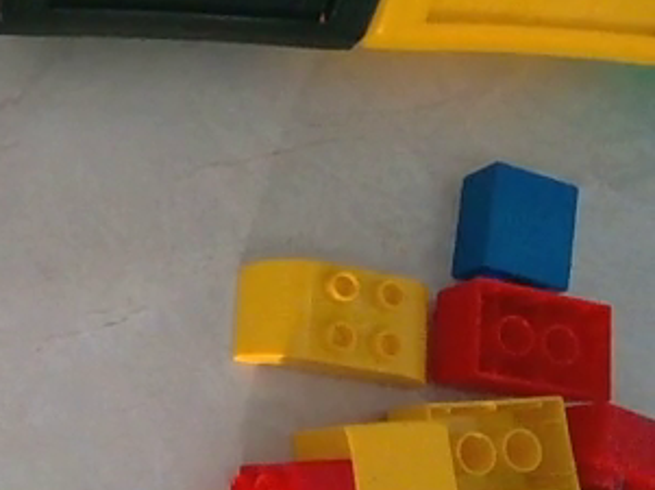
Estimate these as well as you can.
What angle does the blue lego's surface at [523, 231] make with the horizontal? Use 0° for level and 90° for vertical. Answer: 0°.
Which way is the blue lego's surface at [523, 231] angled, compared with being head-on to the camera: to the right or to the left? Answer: Right.
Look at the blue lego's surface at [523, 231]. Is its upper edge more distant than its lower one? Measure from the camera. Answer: Yes.
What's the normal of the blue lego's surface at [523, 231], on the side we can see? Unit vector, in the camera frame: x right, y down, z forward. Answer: [0.53, -0.27, -0.81]
